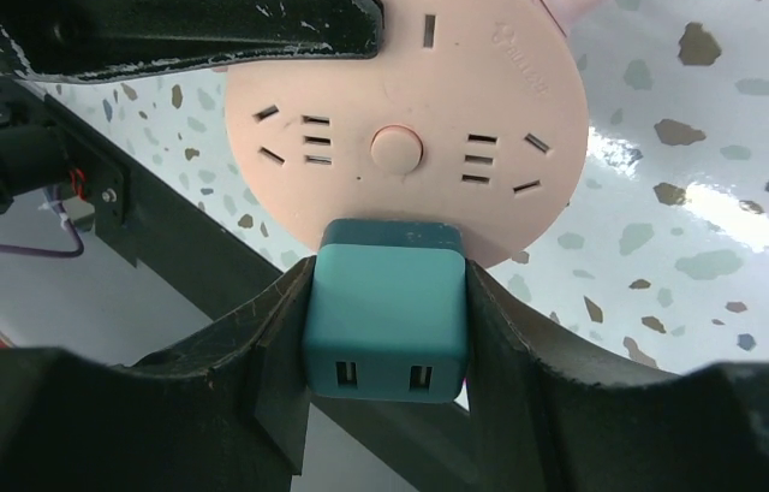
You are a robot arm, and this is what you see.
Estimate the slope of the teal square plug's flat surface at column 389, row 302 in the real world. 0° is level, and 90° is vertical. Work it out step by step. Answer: Normal (right, down, forward): [-0.01, -0.58, -0.82]
Up: [-0.49, 0.42, -0.77]
Result: 67°
